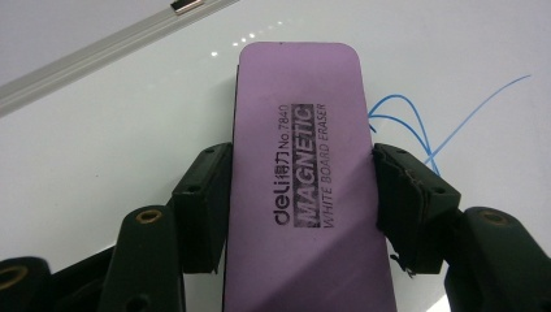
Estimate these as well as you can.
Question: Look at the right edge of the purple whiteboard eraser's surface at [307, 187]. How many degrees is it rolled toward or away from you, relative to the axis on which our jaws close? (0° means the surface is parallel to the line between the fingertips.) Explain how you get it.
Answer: Normal (right, down, forward): (0.02, -0.36, -0.93)
Line between the fingertips: (1.00, 0.00, 0.00)
Result: Away from me by 1 deg

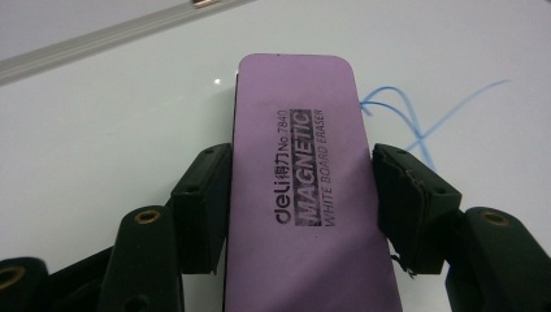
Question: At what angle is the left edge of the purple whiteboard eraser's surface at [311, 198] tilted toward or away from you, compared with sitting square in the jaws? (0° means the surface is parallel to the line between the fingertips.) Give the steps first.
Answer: Normal (right, down, forward): (0.05, -0.46, -0.89)
Line between the fingertips: (1.00, 0.00, 0.00)
Result: Toward me by 3 deg

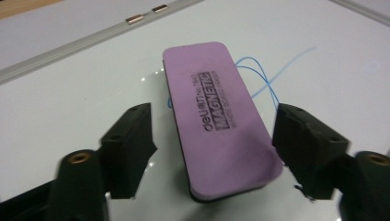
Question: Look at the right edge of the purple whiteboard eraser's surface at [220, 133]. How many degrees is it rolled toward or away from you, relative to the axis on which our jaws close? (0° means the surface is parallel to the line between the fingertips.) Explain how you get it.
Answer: Normal (right, down, forward): (0.04, -0.57, -0.82)
Line between the fingertips: (1.00, 0.00, 0.00)
Result: Away from me by 3 deg

